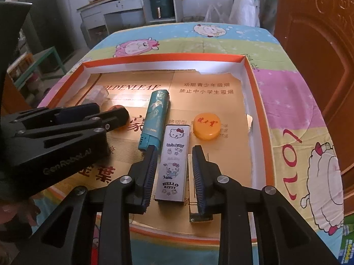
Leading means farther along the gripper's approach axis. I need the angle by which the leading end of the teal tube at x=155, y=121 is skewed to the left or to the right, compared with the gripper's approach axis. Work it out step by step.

Ends: upper x=163, y=89; lower x=148, y=152
Axis, lower to upper (right, down, forward): x=0.12, y=-0.86, z=0.50
Fingers: x=-0.01, y=-0.40, z=0.92
Result: 9 deg right

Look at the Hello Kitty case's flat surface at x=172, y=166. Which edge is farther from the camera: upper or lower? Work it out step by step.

Normal (right, down, forward): x=-0.12, y=-0.52, z=-0.85
Result: Upper

